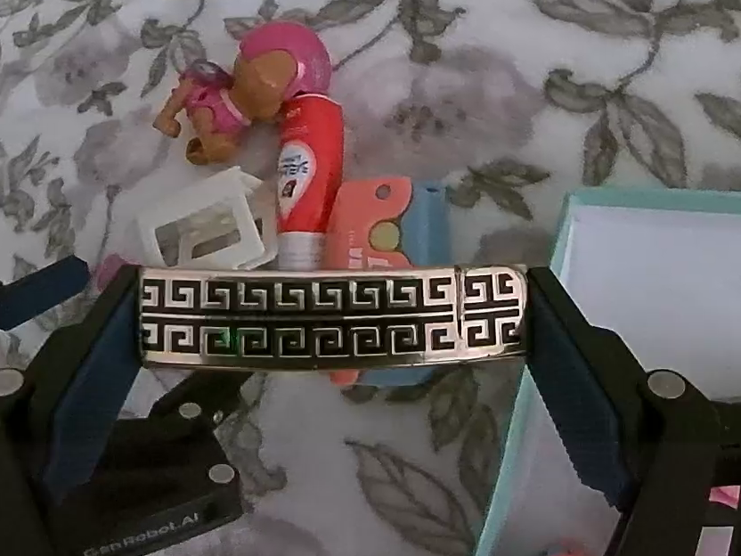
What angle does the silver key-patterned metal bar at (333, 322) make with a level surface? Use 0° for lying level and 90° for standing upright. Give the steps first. Ends: left (139, 319); right (527, 308)
Axis, right to left (right, down, forward): (-0.99, 0.04, -0.11)
Up: (-0.31, -0.14, -0.94)
Result: 24°
